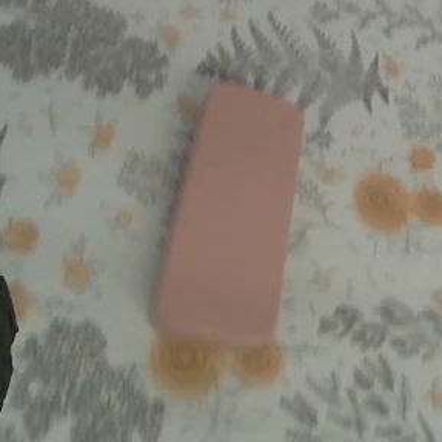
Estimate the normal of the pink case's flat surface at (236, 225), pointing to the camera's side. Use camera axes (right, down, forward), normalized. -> [0.30, -0.33, -0.89]
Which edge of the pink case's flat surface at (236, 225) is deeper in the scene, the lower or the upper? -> upper
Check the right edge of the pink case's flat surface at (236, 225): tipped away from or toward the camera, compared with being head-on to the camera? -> away
